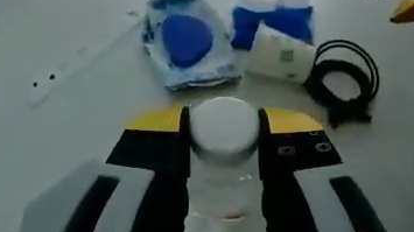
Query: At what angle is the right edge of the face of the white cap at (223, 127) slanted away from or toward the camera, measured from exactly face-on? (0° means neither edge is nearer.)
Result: toward by 3 degrees
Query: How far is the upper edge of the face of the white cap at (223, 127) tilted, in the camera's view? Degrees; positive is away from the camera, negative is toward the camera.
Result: 29
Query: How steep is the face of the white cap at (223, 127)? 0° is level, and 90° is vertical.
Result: 4 degrees
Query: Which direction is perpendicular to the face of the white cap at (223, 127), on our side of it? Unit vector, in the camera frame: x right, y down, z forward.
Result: (-0.09, -0.53, -0.84)
